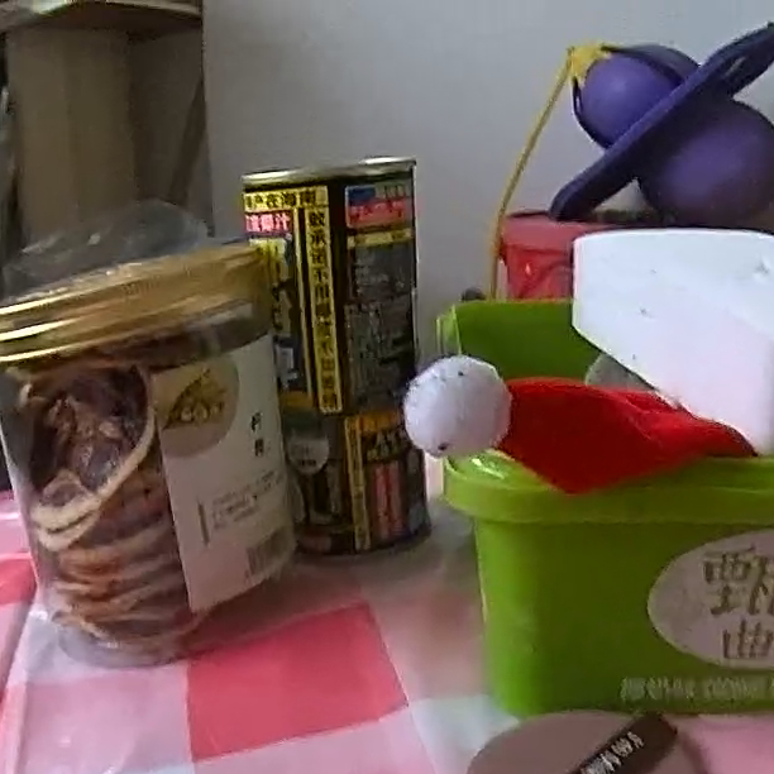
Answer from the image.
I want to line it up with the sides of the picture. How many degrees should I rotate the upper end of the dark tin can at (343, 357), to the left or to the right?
turn it to the right by 2 degrees
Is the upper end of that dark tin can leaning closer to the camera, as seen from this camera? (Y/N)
Y
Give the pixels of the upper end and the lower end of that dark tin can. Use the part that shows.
(338, 163) and (354, 554)
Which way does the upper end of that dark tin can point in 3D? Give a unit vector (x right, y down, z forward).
(-0.04, -0.97, -0.23)
